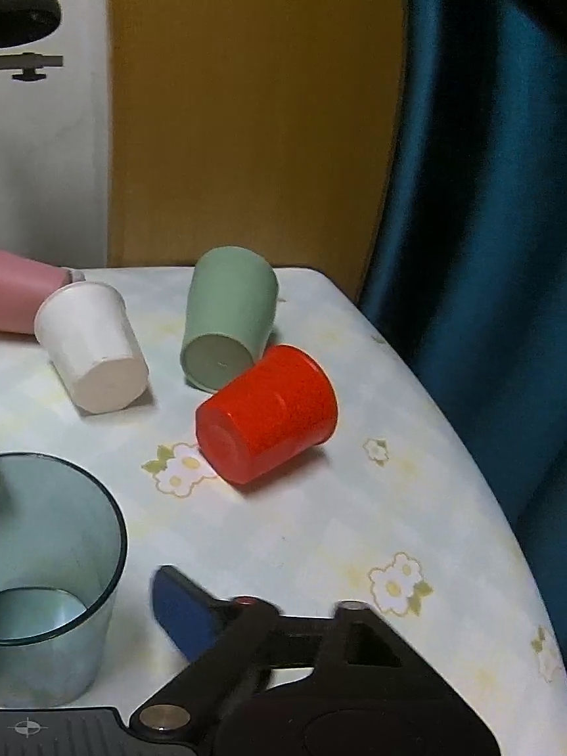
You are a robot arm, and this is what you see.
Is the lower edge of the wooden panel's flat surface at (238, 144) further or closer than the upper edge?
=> further
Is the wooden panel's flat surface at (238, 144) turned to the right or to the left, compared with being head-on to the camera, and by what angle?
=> 17 degrees right
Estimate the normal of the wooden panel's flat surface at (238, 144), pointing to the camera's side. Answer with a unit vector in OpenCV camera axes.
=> (0.30, 0.59, -0.75)
